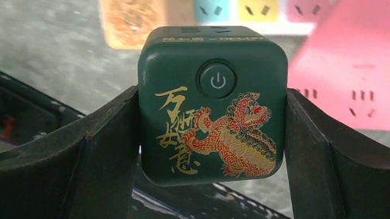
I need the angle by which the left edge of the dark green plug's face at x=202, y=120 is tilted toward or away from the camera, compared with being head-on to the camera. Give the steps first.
Normal (right, down, forward): [0.01, 0.35, -0.94]
Result: Toward by 2 degrees.
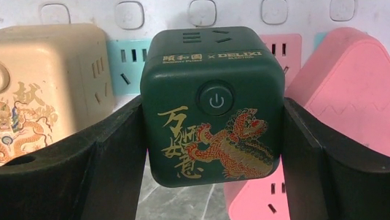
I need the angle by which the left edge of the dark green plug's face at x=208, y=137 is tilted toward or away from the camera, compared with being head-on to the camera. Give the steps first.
Normal (right, down, forward): [0.01, 0.43, -0.90]
Result: Toward by 3 degrees.
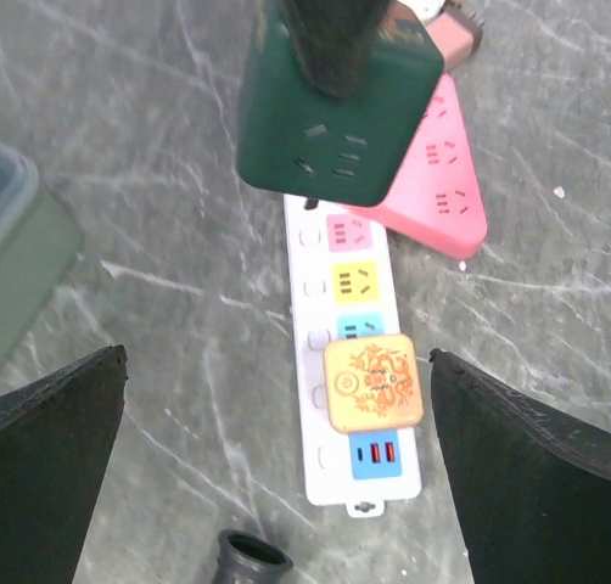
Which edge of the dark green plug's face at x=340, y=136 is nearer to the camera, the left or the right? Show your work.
Normal (right, down, forward): [0.08, 0.75, -0.66]
Result: Left.
